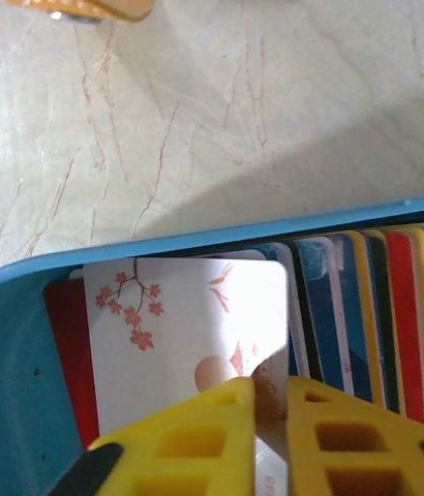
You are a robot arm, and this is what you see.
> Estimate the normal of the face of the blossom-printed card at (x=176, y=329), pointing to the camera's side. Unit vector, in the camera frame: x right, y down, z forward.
[-0.37, 0.13, -0.92]
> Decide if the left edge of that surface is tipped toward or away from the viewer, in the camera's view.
away
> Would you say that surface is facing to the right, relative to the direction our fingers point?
no
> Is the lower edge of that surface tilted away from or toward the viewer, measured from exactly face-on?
away
